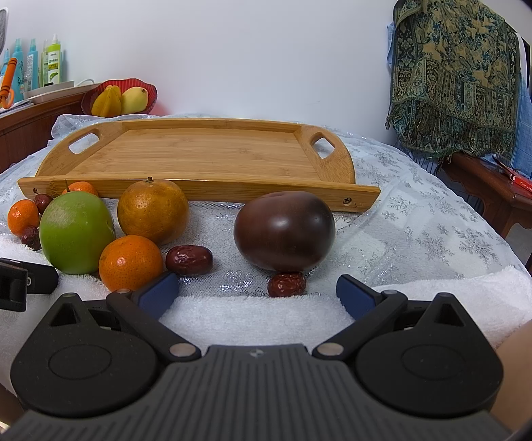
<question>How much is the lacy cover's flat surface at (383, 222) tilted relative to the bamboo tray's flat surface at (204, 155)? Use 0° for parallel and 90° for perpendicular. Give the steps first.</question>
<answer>Normal (right, down, forward): x=0.15, y=-0.81, z=-0.57
Other normal: x=0.09, y=-0.83, z=-0.56
Result: 4 deg.</answer>
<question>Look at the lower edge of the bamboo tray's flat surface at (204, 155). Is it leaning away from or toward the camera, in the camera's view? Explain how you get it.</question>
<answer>Normal (right, down, forward): x=0.09, y=-0.83, z=-0.56
Result: Toward the camera.</answer>
